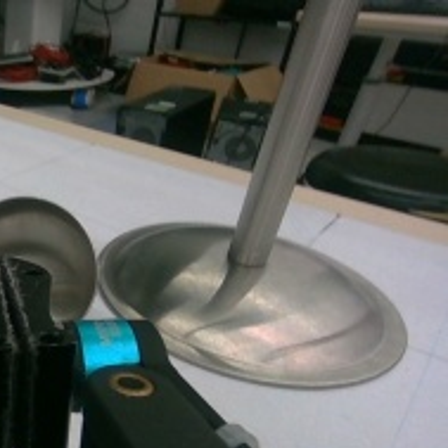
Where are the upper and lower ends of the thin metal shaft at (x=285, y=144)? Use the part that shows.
(x=335, y=0) and (x=245, y=265)
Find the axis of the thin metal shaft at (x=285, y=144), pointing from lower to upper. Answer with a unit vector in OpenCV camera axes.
(0.22, -0.90, -0.38)
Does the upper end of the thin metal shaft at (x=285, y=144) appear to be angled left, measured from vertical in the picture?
no
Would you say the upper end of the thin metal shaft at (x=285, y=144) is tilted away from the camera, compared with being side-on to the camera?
no
